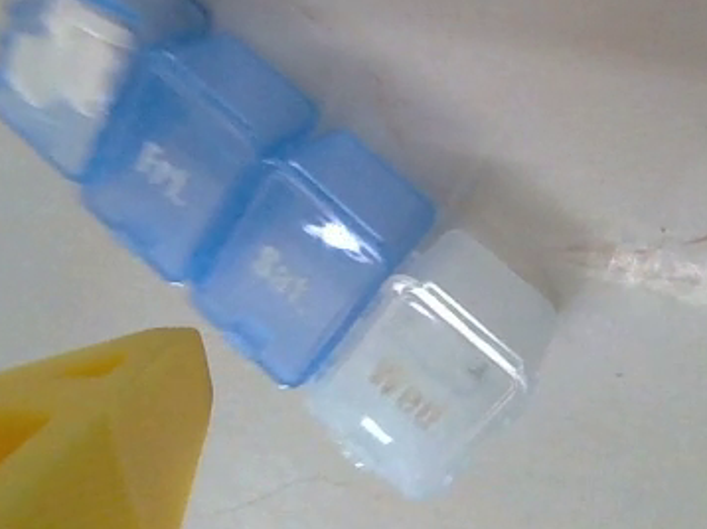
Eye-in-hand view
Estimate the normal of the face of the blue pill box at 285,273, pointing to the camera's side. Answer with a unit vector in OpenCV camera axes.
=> [-0.45, 0.42, -0.79]
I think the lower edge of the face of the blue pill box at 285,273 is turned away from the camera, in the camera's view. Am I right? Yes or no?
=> Yes.
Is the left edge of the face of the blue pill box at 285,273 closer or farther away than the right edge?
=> Farther away.
